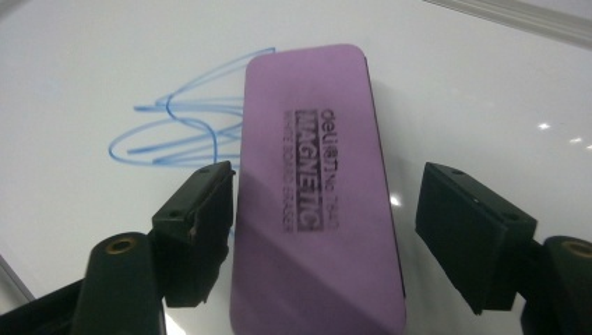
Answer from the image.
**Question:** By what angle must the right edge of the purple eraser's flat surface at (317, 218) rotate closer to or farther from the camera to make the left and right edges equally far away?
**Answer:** Turn it 4° farther from the camera.

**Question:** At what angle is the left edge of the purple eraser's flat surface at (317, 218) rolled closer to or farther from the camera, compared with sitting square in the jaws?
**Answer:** 9° farther.

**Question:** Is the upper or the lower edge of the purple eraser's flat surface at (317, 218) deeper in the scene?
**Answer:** Upper.

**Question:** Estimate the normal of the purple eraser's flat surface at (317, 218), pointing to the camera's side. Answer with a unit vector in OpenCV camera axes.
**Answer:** x=-0.14, y=-0.38, z=-0.92

